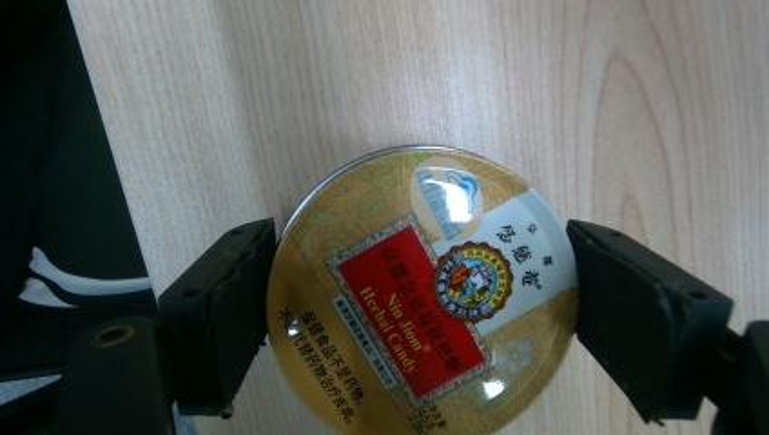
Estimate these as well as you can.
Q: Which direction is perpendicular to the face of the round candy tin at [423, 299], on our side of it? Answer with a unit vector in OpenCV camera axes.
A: x=0.07, y=0.11, z=-0.99
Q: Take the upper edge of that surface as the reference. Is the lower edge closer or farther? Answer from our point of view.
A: farther
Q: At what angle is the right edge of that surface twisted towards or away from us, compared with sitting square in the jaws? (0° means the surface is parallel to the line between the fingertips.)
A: away from us by 3 degrees
